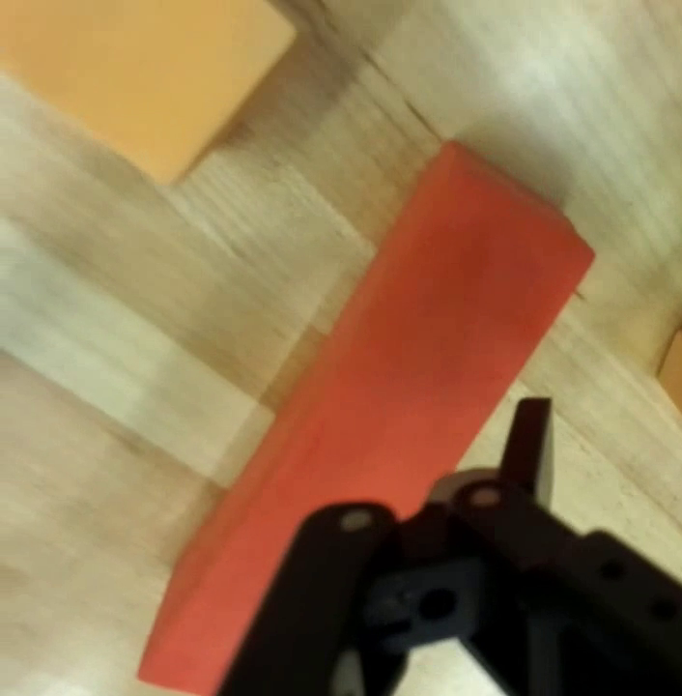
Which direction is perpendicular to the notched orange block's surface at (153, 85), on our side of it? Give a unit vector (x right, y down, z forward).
x=-0.05, y=0.43, z=-0.90
